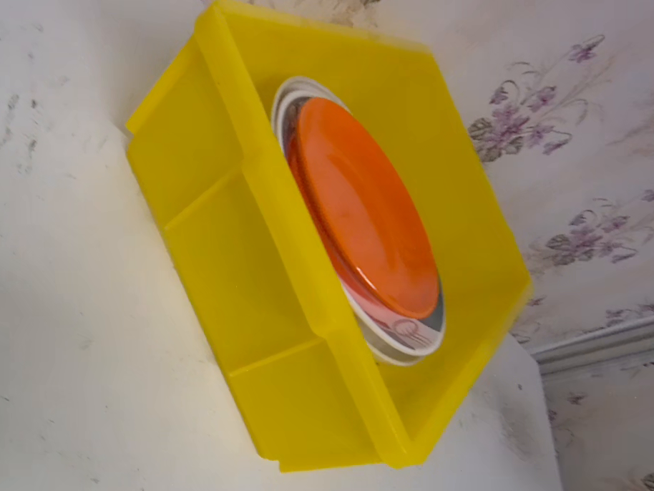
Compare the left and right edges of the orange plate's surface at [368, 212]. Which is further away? The right edge.
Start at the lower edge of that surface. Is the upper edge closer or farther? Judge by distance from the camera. Farther.
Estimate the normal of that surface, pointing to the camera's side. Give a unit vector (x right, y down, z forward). (0.78, -0.46, -0.42)
